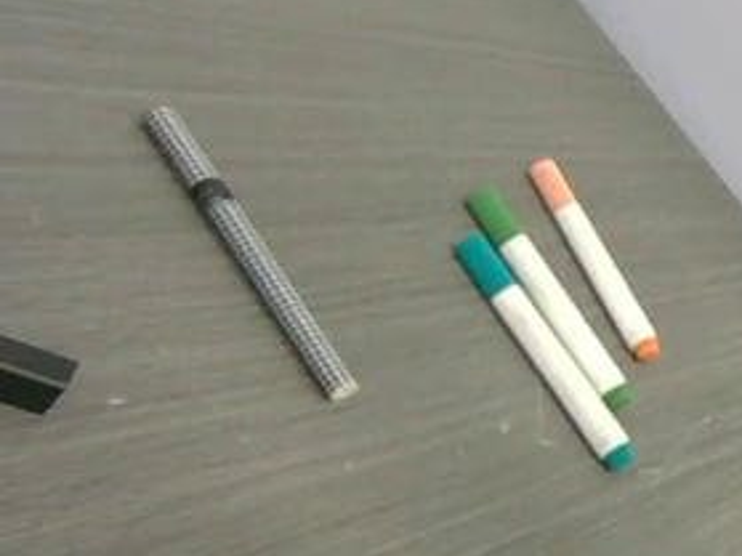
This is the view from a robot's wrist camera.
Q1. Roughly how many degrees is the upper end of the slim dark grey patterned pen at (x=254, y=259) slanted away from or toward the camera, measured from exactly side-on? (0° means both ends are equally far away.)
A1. 30° away.

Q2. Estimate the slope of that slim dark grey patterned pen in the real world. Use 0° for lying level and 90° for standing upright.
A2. 0°.

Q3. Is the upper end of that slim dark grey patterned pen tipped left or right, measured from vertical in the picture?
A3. Left.

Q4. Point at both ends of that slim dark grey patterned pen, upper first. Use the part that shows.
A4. (x=153, y=109) and (x=346, y=396)

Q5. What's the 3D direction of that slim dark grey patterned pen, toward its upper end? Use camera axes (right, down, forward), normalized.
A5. [-0.44, -0.77, 0.46]

